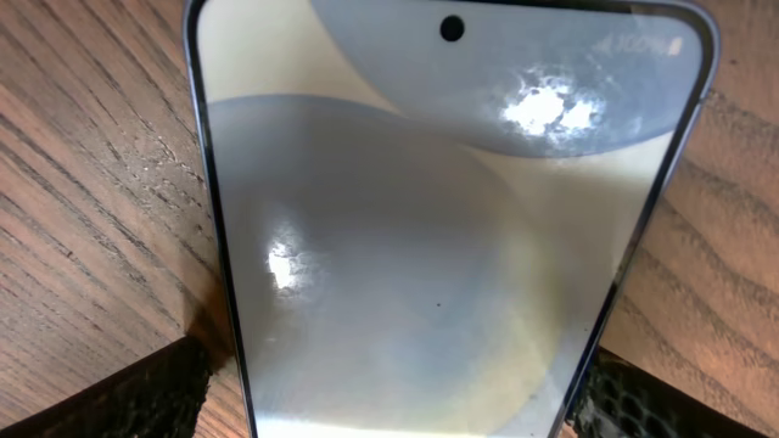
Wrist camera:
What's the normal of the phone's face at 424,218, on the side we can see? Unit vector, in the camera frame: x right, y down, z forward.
x=-0.03, y=0.46, z=-0.89
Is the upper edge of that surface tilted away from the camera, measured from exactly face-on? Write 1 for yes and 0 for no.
0
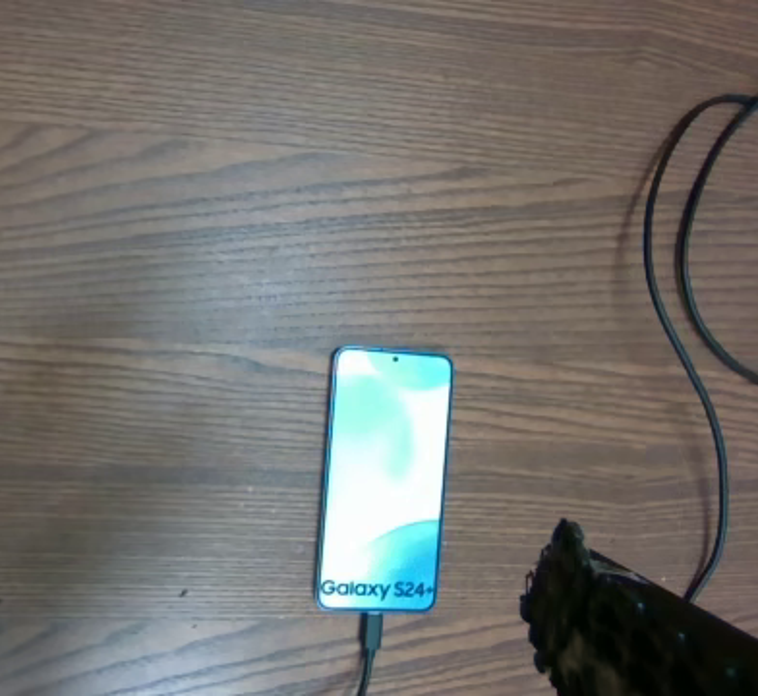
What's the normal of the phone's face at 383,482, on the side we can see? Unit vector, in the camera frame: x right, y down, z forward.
x=0.32, y=0.00, z=-0.95
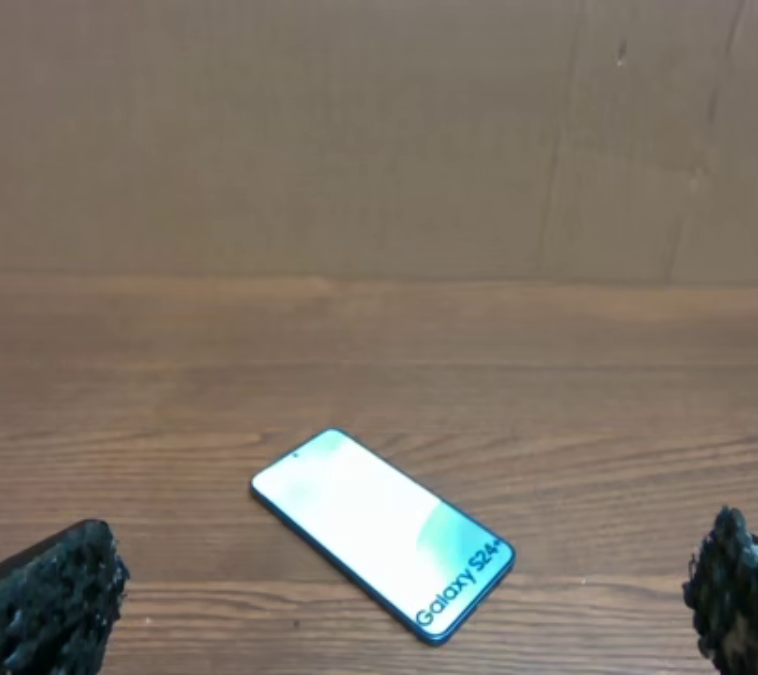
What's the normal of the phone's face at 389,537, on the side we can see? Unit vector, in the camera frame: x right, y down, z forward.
x=-0.03, y=-0.82, z=-0.57
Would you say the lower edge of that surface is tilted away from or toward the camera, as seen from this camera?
Toward the camera.
